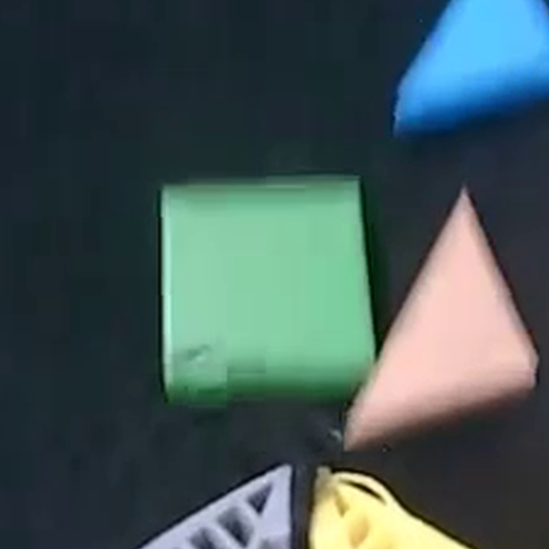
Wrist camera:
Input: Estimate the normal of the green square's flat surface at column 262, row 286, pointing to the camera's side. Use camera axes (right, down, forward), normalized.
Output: [-0.03, -0.44, -0.90]
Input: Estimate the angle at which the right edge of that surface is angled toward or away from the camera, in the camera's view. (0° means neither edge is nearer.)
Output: 3 deg toward
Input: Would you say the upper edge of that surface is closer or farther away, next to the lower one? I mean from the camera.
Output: Farther away
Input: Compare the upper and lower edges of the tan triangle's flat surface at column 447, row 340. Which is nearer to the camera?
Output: Lower
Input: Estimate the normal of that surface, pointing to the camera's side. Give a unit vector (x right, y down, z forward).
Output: [-0.09, -0.44, -0.89]
